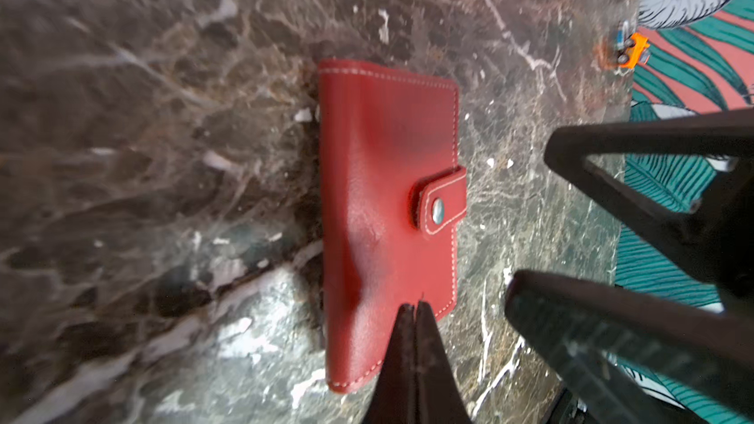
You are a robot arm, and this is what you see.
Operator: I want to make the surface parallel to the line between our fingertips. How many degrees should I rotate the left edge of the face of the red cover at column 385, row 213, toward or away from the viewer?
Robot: turn it away from the viewer by 48°
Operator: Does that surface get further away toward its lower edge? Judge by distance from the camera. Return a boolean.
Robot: true
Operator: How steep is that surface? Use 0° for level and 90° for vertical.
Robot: 2°
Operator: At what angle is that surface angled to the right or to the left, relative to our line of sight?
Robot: right by 44°
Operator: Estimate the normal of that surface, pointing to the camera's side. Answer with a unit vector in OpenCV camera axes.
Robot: [0.66, 0.21, -0.73]
